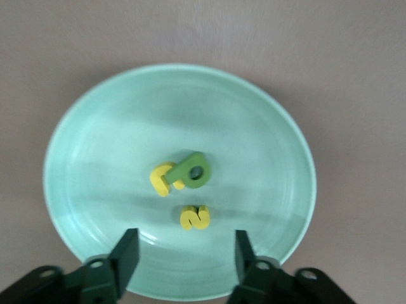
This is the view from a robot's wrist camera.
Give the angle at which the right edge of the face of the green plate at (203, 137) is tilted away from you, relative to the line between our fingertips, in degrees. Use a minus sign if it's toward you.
-2

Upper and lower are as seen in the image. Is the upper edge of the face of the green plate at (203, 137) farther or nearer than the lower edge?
nearer

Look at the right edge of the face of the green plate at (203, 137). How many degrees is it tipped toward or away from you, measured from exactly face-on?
toward me by 2 degrees

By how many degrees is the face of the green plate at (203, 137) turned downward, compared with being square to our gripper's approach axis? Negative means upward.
14

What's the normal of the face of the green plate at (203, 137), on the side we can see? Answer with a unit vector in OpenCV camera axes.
x=-0.03, y=0.35, z=-0.94

